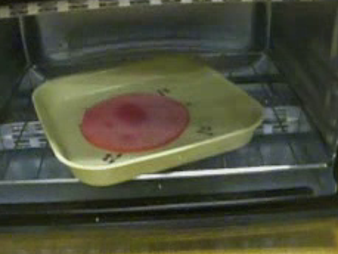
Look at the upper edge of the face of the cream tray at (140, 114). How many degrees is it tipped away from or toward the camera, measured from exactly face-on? away from the camera by 57 degrees
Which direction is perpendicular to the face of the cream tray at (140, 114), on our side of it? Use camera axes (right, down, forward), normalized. (-0.05, -0.82, -0.57)
